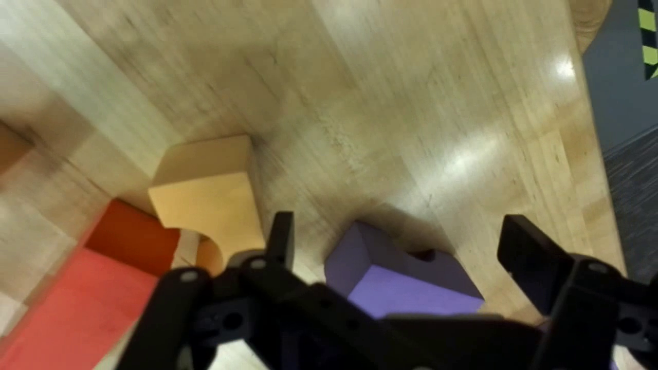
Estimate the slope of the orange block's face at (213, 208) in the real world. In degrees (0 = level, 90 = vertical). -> 1 deg
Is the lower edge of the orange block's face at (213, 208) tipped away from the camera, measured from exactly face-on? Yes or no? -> Yes
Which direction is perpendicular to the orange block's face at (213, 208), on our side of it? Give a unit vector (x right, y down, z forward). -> (0.15, 0.49, -0.86)
